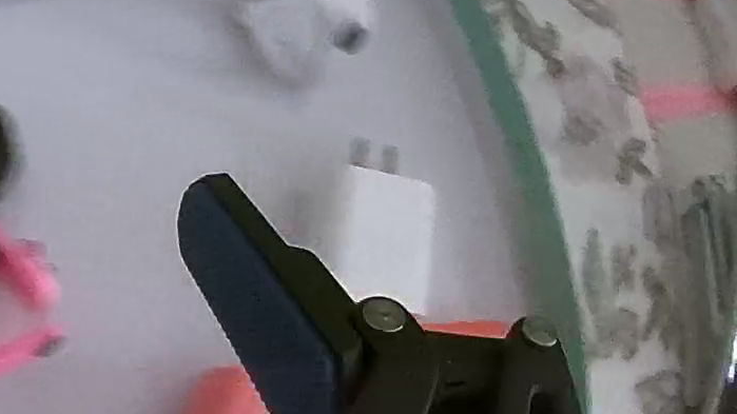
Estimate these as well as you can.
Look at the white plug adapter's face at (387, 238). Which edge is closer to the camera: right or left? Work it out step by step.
Normal (right, down, forward): x=0.48, y=-0.28, z=-0.83
Result: Left
